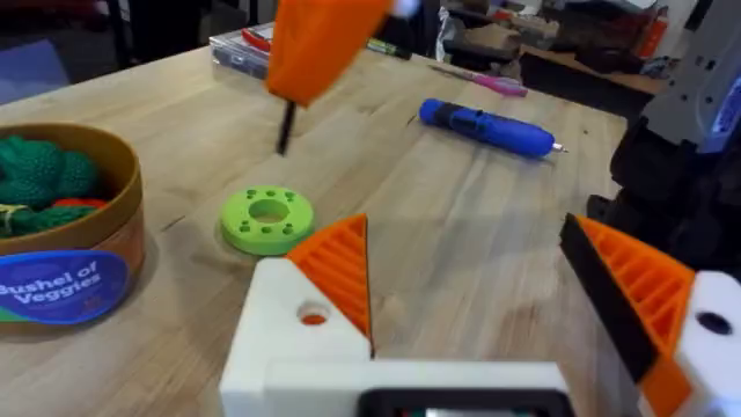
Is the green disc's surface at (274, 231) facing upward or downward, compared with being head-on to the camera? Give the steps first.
Normal (right, down, forward): [0.15, -0.78, -0.60]
Result: Upward
